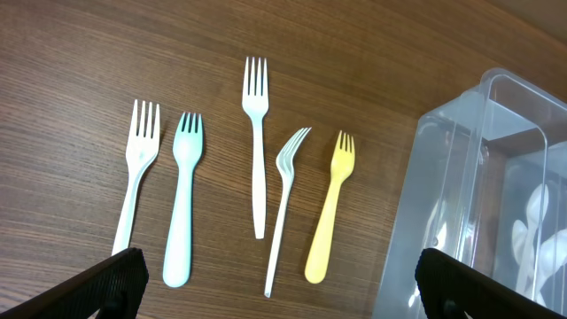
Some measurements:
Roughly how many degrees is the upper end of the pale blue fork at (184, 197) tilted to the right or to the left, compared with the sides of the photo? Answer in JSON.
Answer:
{"direction": "right", "degrees": 6}
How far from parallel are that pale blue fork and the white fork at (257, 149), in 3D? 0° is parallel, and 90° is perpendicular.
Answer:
6 deg
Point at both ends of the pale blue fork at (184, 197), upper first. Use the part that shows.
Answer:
(192, 113) and (175, 287)
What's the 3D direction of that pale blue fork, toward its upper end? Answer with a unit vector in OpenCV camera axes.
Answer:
x=0.05, y=-0.99, z=0.15
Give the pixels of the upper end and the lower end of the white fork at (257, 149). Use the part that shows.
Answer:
(254, 58) and (260, 238)
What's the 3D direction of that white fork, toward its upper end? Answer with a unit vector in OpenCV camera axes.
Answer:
x=-0.05, y=-0.98, z=0.19
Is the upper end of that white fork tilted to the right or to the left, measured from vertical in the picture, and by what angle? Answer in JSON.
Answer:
{"direction": "left", "degrees": 2}
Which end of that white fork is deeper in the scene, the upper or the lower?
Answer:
the upper end
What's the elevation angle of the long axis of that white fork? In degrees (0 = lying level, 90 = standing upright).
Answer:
1 deg
